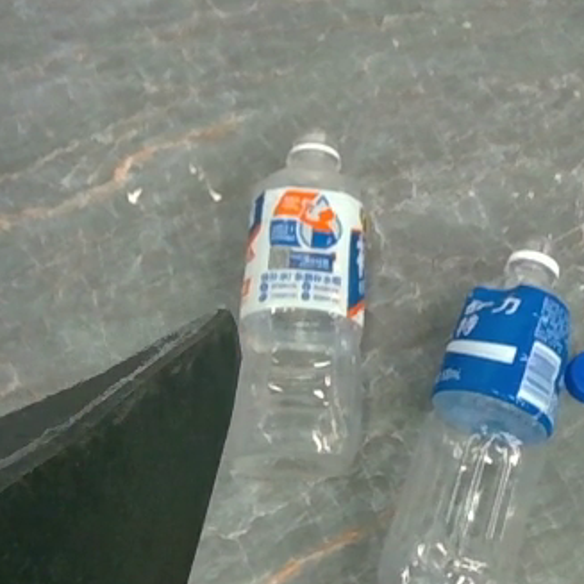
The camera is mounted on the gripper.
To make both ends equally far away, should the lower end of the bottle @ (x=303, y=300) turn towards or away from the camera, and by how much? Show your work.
Ends: lower (x=288, y=475); upper (x=317, y=132)
Axis, upper to lower (right, down, forward): (-0.08, 0.92, -0.38)
Result: Turn it away from the camera by 23 deg

